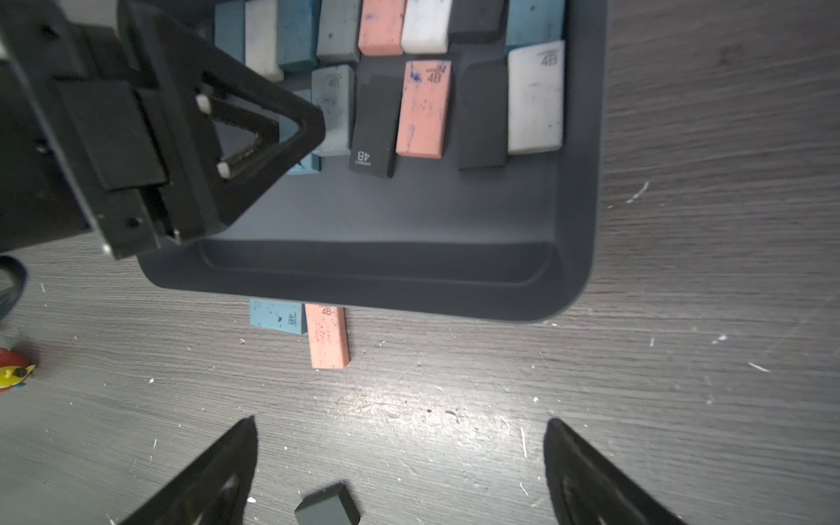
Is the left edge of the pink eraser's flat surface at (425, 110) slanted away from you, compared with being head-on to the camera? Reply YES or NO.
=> YES
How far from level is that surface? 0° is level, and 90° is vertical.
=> 2°.
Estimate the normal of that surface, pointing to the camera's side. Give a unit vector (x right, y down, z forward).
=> (-0.23, 0.07, -0.97)
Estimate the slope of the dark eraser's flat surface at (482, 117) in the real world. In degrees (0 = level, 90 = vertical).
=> 1°.
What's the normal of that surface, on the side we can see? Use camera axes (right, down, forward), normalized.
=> (-0.26, 0.07, -0.96)
